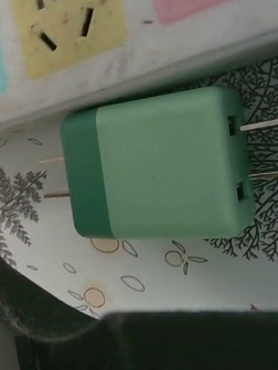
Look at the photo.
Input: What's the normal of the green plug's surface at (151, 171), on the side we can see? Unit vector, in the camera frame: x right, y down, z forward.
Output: x=-0.36, y=0.15, z=-0.92
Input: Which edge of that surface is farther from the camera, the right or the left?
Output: Left.
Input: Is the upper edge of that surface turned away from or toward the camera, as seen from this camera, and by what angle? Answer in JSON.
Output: {"direction": "toward", "degrees": 7}
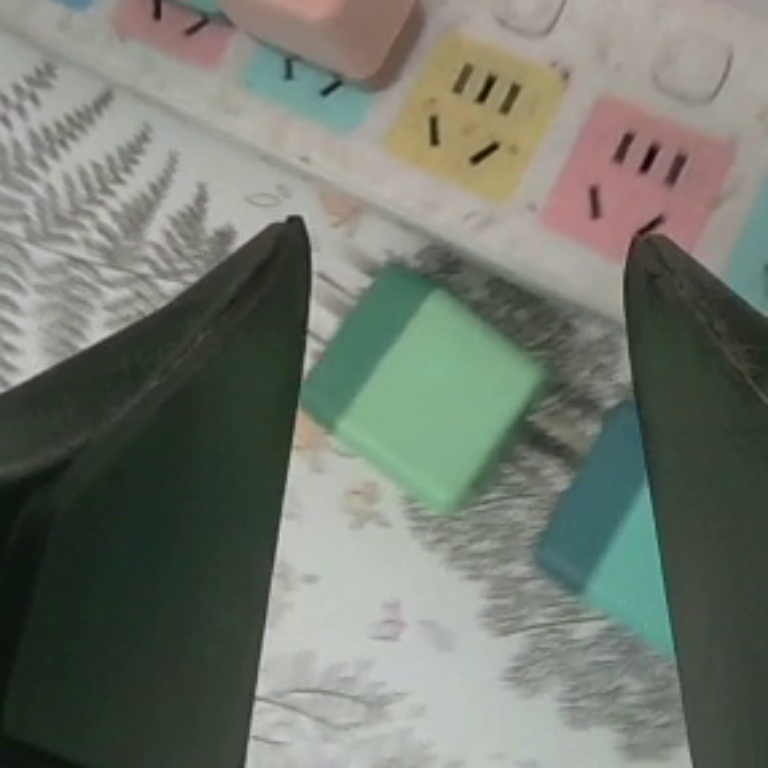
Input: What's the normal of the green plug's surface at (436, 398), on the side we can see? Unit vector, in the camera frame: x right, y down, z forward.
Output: x=-0.24, y=-0.04, z=-0.97
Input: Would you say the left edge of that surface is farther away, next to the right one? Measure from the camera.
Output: Yes.
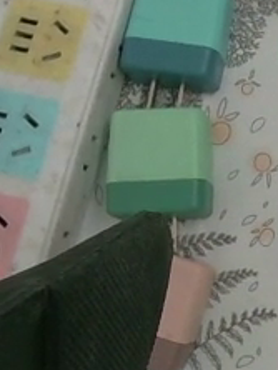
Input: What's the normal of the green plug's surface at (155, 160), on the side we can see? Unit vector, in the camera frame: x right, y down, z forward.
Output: x=-0.27, y=-0.18, z=-0.95
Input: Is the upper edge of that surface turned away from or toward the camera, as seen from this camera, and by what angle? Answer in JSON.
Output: {"direction": "away", "degrees": 13}
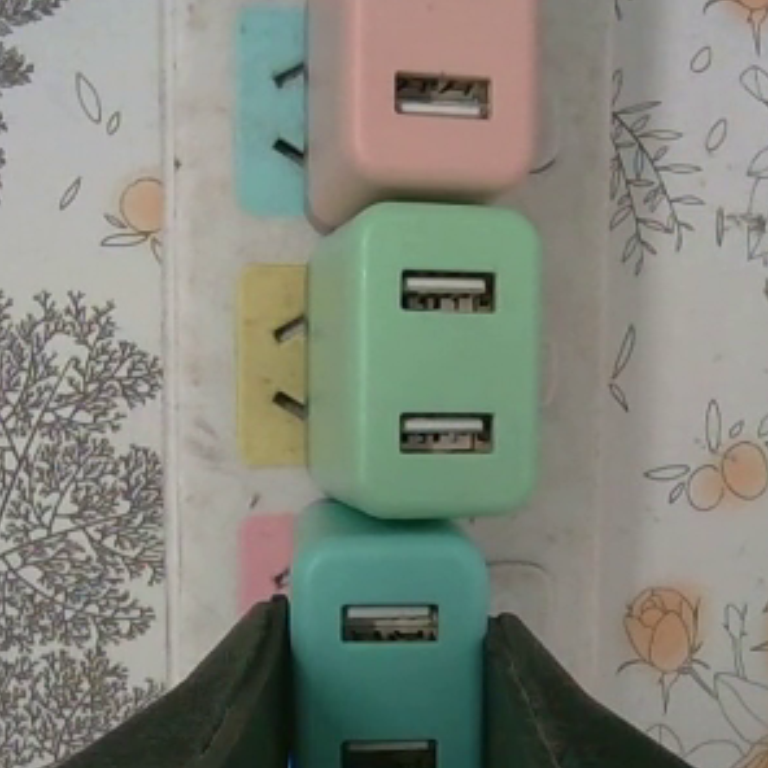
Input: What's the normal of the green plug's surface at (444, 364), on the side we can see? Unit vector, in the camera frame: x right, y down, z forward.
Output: x=0.15, y=-0.03, z=-0.99
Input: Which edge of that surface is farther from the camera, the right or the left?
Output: Right.
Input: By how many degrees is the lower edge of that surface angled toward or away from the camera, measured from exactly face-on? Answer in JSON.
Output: {"direction": "toward", "degrees": 3}
